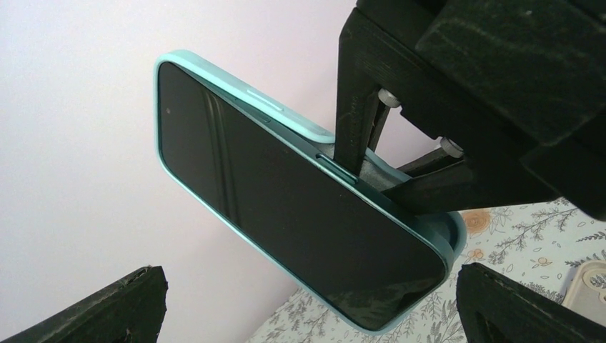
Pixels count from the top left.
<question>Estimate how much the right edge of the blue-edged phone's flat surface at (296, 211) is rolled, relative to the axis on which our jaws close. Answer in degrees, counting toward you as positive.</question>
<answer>32</answer>
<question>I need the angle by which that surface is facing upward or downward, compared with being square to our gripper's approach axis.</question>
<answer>5° downward</answer>
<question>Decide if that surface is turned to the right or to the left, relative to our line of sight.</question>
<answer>to the left</answer>
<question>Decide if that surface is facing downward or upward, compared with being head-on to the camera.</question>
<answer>downward</answer>
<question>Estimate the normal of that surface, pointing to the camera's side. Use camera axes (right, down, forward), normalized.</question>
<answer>x=-0.55, y=0.43, z=-0.72</answer>
